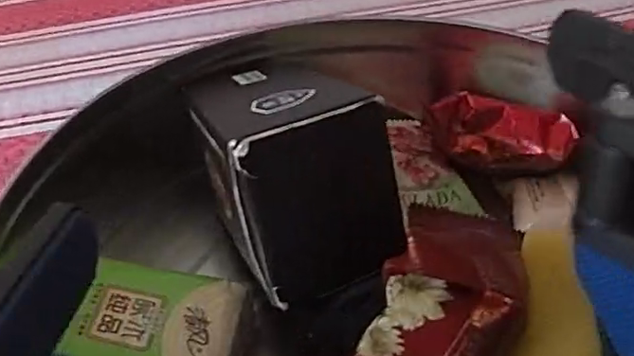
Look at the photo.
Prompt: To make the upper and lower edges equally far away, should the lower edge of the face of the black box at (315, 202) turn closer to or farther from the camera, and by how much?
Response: turn it closer to the camera by 17 degrees

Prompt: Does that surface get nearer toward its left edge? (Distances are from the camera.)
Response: yes

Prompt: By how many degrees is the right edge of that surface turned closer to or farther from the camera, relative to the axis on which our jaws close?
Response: farther by 23 degrees

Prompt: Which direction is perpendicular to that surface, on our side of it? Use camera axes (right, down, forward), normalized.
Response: x=0.37, y=0.24, z=-0.90

